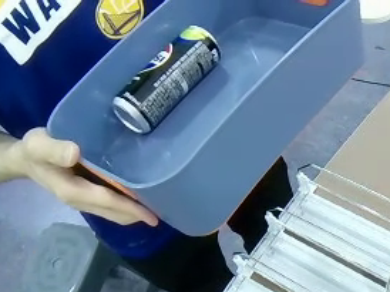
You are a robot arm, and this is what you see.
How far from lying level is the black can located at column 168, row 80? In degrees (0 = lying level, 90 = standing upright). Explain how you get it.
Ends: left column 124, row 125; right column 213, row 38
Axis, right to left (right, down, forward): (-0.64, 0.71, -0.29)
Up: (-0.36, -0.61, -0.71)
Result: 1°
